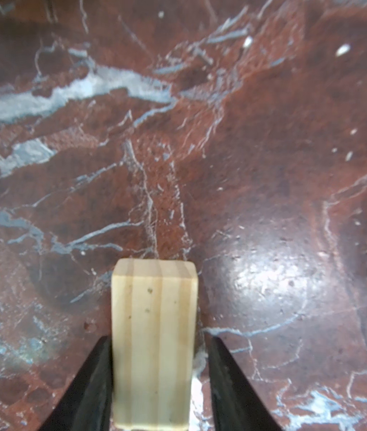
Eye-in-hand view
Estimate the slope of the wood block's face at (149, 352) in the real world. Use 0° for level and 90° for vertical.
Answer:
1 degree.
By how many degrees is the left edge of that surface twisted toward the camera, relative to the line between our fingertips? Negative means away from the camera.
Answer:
-1
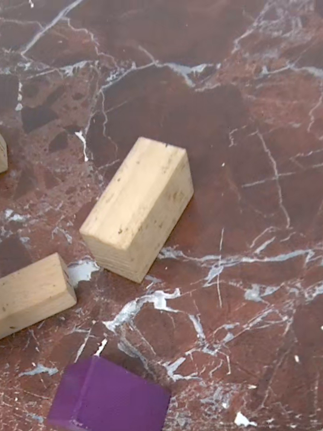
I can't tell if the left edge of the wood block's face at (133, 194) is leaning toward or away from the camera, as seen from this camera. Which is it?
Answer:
Away.
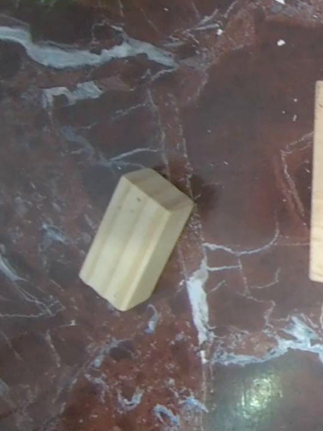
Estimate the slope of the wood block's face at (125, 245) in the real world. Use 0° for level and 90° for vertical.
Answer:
1 degree.
